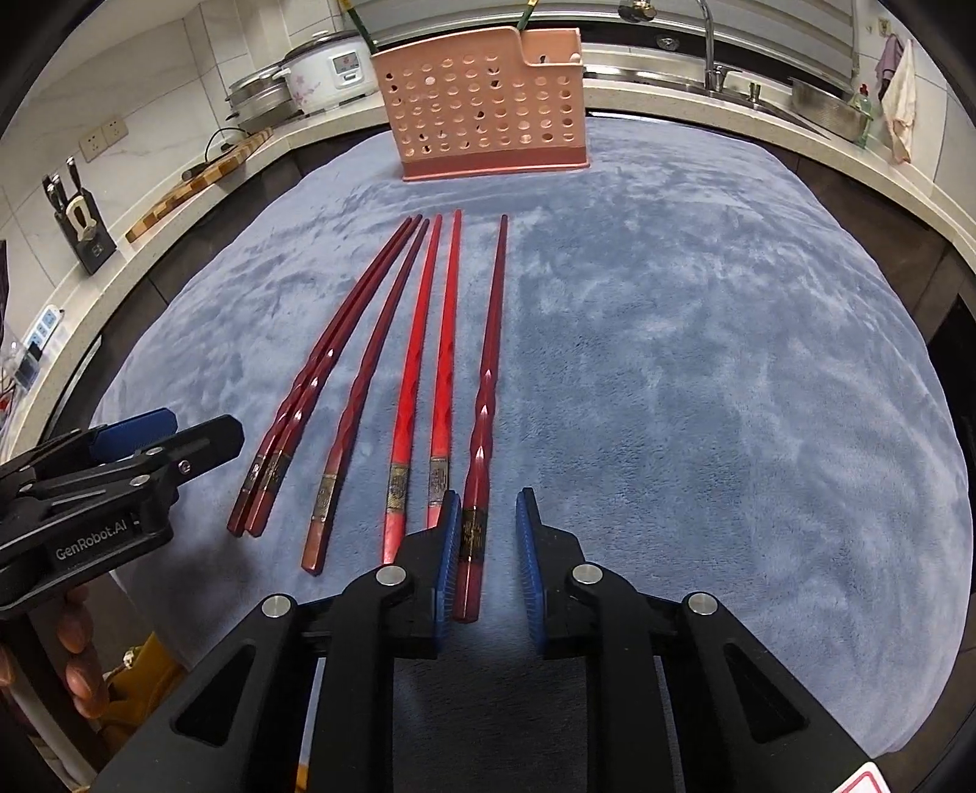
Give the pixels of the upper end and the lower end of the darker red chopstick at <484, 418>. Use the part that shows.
<504, 215> and <465, 622>
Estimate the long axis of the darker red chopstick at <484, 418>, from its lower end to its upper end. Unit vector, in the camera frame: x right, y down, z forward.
x=0.08, y=-0.80, z=0.59
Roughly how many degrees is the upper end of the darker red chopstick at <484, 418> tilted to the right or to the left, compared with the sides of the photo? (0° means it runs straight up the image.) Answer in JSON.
{"direction": "right", "degrees": 5}
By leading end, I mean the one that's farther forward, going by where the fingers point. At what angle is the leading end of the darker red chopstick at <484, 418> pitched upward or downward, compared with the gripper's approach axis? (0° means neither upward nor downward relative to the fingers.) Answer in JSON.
{"direction": "up", "degrees": 41}
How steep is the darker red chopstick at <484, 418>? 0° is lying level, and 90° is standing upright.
2 degrees
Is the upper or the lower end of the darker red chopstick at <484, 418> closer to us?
the lower end
